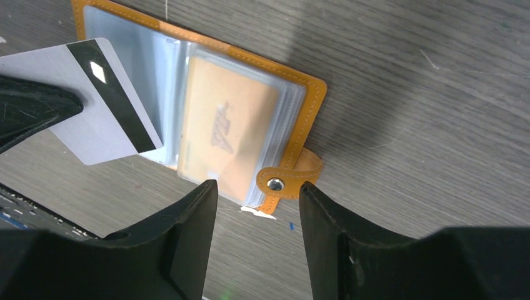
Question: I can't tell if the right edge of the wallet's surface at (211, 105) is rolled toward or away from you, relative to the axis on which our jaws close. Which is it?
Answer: toward me

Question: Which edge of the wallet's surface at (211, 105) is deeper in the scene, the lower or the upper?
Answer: the lower edge

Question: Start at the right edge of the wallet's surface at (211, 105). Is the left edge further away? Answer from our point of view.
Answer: yes

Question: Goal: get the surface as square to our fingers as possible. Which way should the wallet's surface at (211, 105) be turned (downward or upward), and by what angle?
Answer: turn it 21 degrees downward

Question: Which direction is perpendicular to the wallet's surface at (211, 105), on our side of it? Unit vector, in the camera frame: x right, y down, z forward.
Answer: x=-0.33, y=0.44, z=-0.83

